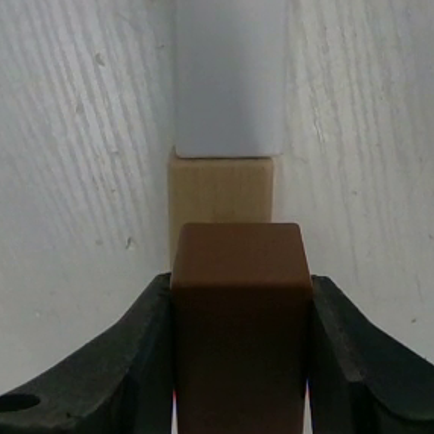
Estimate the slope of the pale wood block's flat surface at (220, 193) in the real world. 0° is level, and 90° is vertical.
3 deg
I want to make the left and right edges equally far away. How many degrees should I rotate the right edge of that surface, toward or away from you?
0 deg
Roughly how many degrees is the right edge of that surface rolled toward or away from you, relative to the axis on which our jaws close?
3 deg away from me
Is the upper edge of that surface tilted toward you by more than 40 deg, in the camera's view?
no
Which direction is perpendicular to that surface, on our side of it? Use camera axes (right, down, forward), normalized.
x=0.00, y=0.35, z=-0.94
